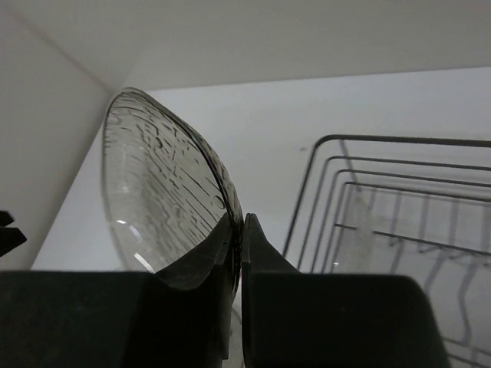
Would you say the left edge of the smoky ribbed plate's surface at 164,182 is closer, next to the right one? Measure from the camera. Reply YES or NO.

NO

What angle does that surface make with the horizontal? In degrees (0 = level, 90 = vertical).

36°

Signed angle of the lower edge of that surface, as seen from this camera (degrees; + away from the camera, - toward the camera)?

15

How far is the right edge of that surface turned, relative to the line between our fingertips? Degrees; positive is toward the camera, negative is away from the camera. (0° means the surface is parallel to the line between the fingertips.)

23

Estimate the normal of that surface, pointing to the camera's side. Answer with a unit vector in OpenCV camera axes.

x=-0.43, y=0.21, z=-0.88

